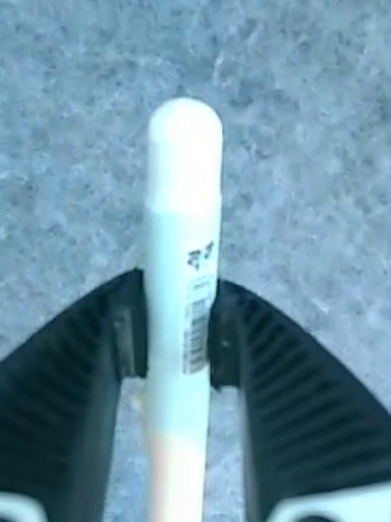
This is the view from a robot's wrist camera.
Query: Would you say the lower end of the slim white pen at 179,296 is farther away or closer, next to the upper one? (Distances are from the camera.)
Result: Farther away
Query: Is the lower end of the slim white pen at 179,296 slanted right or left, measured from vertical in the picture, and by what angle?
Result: Left by 1 deg
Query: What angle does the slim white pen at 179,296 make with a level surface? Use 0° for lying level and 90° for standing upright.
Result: 1 deg
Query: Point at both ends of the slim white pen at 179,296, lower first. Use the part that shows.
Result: 173,521 and 184,98
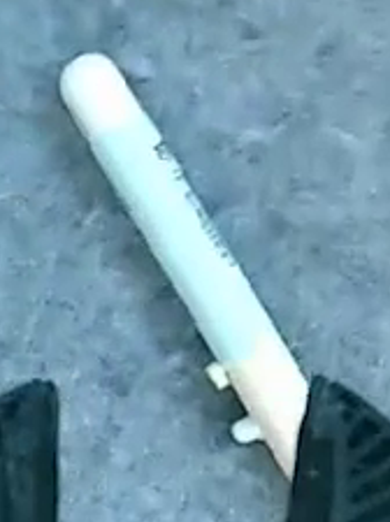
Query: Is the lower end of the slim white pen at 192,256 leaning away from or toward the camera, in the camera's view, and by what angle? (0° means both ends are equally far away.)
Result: Away from the camera by 2 deg
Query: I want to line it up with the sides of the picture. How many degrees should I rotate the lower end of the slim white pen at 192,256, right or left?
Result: Turn it left by 31 deg
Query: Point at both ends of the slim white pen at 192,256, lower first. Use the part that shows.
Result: 316,461 and 73,59
